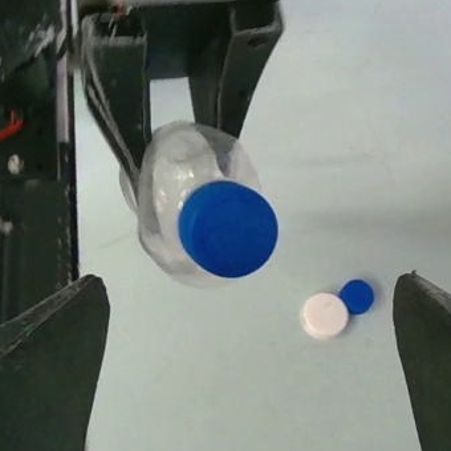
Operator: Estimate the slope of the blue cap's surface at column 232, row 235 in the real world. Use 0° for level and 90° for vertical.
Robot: 28°
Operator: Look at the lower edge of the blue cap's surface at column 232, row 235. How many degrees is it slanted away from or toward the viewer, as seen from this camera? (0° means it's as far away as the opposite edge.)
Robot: Away from the viewer by 3°
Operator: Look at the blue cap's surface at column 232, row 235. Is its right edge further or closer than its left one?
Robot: Further
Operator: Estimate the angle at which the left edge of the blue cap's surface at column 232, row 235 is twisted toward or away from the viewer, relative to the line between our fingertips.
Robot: Toward the viewer by 12°
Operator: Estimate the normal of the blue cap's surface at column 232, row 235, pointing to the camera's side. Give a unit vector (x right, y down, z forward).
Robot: x=0.16, y=0.03, z=-0.99
